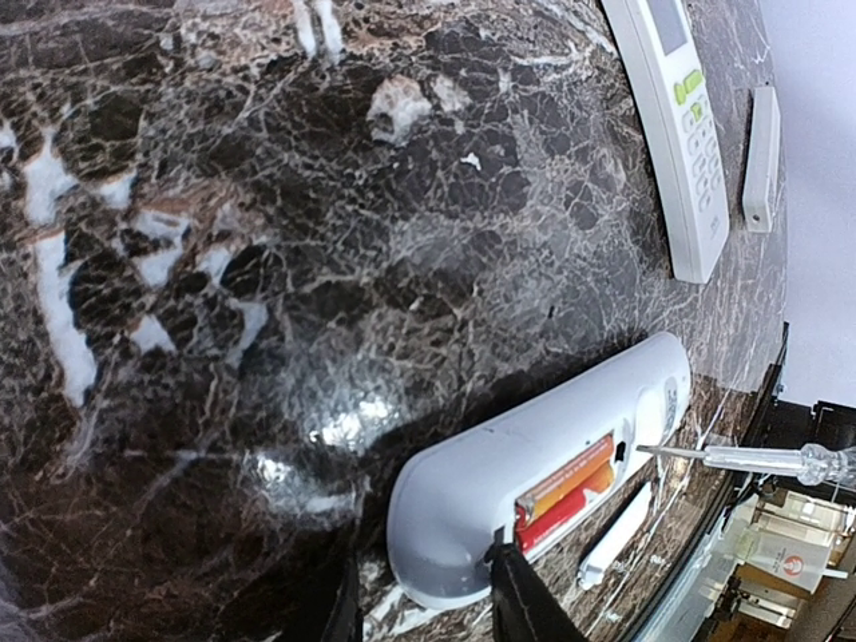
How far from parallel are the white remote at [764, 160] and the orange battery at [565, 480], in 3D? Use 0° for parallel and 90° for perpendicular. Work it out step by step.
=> Ends: upper [768, 87]; lower [755, 232]
Axis, lower to upper (right, down, forward): (0.47, -0.85, 0.23)
Other ends: right [615, 439]; left [513, 519]
Other axis, left to right: (0.77, -0.22, 0.61)
Result: 47 deg
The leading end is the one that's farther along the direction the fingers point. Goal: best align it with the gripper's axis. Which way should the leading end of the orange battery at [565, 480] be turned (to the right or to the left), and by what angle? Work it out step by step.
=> Ends: right [615, 439]; left [513, 519]
Axis, left to right (right, down, forward): (0.77, -0.22, 0.61)
Fingers: (-0.02, -0.40, 0.92)
Result: turn it to the left by 51 deg
